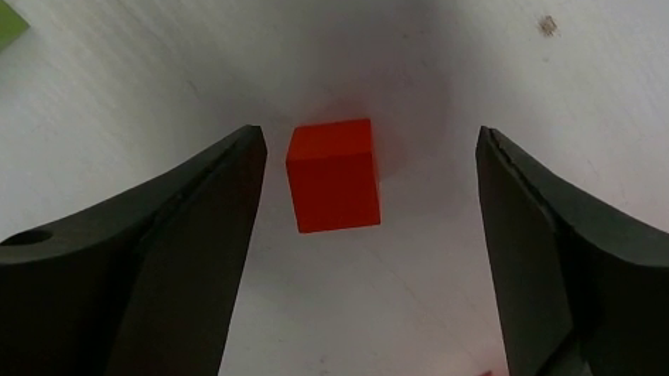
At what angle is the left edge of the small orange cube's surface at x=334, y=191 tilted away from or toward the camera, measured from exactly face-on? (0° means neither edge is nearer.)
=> 5 degrees away from the camera
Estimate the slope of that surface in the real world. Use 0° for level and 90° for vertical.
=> 4 degrees
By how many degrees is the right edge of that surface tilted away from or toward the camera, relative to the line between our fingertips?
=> 2 degrees away from the camera
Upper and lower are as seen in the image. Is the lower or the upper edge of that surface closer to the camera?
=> The upper edge
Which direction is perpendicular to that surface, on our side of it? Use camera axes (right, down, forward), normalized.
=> x=-0.07, y=0.45, z=-0.89
